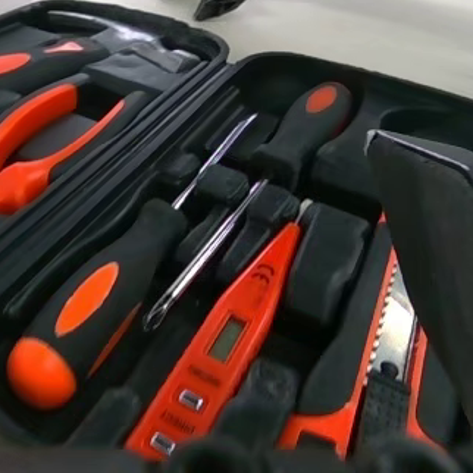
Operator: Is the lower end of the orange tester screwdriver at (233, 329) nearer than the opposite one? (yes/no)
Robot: Yes.
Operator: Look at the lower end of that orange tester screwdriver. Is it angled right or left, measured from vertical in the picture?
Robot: Left.
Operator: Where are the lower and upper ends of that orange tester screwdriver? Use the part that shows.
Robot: (147, 466) and (310, 202)
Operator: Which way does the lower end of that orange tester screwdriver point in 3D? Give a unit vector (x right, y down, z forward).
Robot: x=-0.42, y=0.56, z=-0.71
